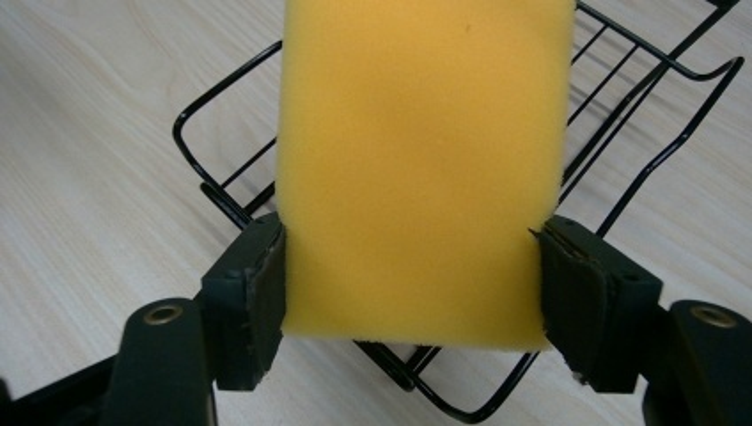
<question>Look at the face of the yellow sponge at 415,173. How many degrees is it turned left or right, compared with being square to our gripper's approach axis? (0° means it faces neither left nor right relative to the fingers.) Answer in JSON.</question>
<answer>{"direction": "left", "degrees": 3}</answer>
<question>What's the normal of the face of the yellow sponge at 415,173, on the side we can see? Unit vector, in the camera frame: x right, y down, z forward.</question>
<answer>x=-0.04, y=0.08, z=-1.00</answer>
